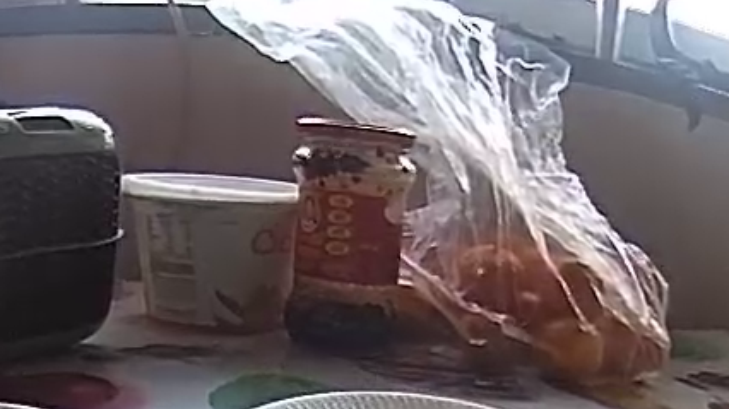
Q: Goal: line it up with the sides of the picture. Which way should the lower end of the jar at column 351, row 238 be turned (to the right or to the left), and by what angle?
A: turn it 6° right
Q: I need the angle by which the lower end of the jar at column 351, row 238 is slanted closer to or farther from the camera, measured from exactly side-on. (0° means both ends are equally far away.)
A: 7° farther
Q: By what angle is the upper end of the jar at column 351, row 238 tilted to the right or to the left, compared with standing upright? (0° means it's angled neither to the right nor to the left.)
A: 2° right
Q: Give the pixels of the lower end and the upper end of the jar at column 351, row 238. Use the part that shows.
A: column 338, row 352 and column 363, row 124
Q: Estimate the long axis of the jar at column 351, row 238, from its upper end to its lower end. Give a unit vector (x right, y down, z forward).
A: [-0.13, 0.99, 0.09]
